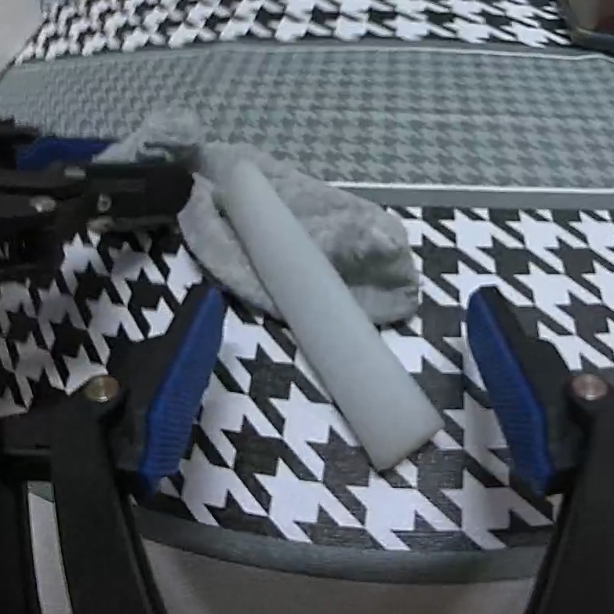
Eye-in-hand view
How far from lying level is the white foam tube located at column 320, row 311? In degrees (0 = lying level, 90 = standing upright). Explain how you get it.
Ends: lower column 417, row 450; upper column 229, row 167
Axis, upper to lower (right, down, forward): x=0.49, y=0.77, z=-0.40
Up: x=-0.12, y=-0.49, z=-0.86
Result: 6°
